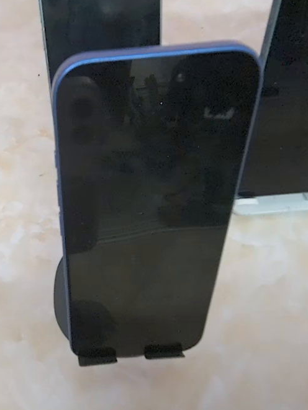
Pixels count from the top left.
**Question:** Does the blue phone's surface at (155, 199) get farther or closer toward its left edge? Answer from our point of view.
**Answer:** Closer

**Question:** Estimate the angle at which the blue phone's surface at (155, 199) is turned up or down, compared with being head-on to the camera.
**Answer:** 34 degrees down

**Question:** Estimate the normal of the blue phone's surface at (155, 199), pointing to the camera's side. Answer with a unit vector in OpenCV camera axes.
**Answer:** x=0.23, y=0.55, z=-0.80

